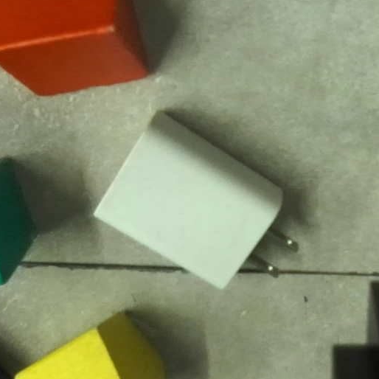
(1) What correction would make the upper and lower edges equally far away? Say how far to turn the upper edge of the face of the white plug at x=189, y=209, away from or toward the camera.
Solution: turn it away from the camera by 21 degrees
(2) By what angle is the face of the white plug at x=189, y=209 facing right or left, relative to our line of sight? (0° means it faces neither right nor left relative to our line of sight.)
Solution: left by 7 degrees
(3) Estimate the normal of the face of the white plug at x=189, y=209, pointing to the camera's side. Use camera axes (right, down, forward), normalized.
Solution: [-0.11, 0.33, -0.94]
